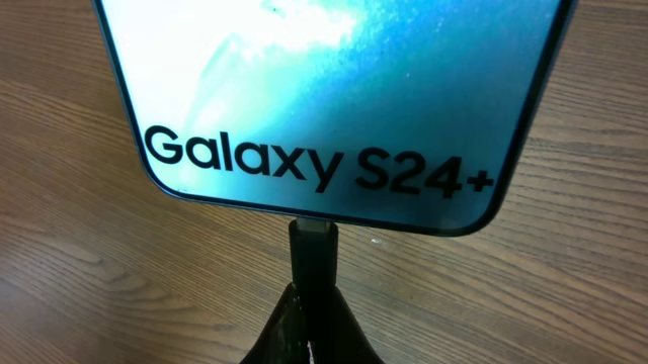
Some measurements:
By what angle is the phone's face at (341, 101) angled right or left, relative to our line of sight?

left by 5°

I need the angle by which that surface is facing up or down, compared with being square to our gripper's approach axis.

down by 4°

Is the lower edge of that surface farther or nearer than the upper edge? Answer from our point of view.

farther

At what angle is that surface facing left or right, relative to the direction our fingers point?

left by 8°

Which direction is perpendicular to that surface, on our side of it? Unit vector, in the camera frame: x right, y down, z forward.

(-0.13, 0.48, -0.87)

